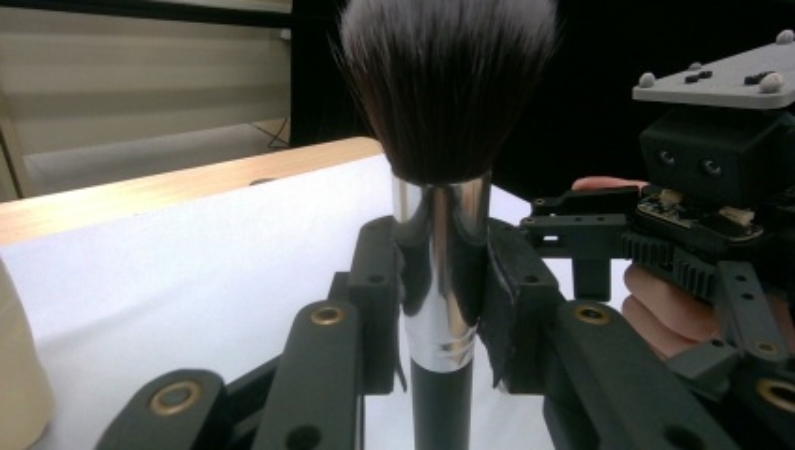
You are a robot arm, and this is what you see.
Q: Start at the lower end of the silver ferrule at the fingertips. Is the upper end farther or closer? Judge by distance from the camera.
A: Closer
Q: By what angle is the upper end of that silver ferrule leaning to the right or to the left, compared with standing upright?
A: 16 deg left
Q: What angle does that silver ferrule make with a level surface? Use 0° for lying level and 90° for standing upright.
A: 73 deg
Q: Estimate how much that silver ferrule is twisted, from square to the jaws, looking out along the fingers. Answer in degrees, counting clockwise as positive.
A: -3
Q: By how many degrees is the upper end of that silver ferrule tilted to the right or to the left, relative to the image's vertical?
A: 1 deg left
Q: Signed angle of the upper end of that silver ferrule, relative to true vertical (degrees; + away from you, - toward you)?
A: 3
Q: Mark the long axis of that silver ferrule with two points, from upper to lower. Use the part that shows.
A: (437, 173) and (440, 372)
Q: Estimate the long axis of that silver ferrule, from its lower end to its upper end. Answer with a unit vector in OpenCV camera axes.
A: [-0.05, -0.92, -0.40]
